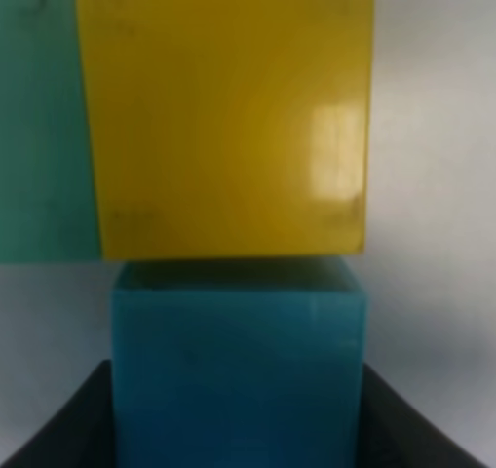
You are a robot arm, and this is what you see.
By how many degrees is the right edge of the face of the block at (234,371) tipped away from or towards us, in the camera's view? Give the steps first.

Normal (right, down, forward): x=0.04, y=0.24, z=-0.97
Result: Away from us by 1 degree.

